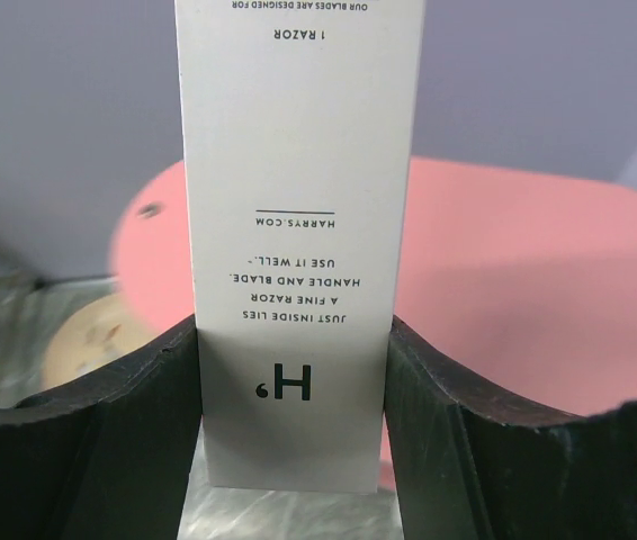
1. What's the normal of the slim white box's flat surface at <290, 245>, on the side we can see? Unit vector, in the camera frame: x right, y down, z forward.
x=-0.02, y=0.31, z=-0.95
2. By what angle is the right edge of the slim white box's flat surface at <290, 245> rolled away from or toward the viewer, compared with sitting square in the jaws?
2° toward the viewer.
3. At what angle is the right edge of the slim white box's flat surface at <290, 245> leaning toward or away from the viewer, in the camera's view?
5° toward the viewer.
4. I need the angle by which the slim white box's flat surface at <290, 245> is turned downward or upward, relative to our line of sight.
15° downward.
